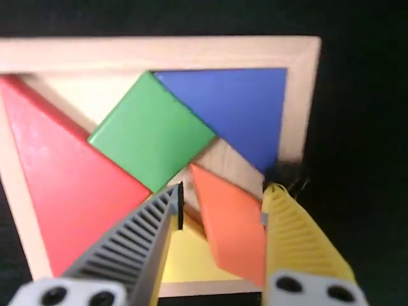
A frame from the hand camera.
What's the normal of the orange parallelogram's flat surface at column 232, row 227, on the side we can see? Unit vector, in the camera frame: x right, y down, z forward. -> (0.05, 0.38, -0.92)
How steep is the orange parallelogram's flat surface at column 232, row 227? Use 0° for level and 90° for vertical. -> 1 degree.
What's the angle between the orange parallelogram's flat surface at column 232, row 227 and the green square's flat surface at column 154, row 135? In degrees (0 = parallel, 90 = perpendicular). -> 2 degrees.
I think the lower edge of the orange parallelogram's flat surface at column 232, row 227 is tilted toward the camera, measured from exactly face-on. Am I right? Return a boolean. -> False
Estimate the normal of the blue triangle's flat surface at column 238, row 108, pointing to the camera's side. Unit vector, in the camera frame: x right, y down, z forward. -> (0.06, 0.41, -0.91)
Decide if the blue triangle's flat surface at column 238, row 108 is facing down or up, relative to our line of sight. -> Down.
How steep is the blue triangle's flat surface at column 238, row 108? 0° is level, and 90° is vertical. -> 1 degree.
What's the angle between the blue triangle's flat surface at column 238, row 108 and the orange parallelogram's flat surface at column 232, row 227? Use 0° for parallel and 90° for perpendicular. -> 2 degrees.
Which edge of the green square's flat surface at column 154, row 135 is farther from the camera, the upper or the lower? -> The lower edge.
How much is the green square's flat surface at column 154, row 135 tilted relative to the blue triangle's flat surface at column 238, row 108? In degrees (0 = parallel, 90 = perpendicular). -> 1 degree.
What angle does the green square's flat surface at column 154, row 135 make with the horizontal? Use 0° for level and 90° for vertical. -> 1 degree.
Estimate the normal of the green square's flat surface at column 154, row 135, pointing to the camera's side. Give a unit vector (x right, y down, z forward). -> (0.08, 0.41, -0.91)
